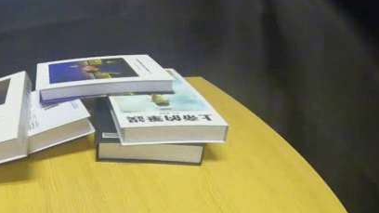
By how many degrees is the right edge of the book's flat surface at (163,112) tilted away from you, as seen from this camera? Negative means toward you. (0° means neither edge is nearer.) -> 7
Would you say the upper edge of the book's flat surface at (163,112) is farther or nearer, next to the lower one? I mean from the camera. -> Farther.
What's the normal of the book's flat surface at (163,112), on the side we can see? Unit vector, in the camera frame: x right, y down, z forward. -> x=0.10, y=-0.89, z=-0.44
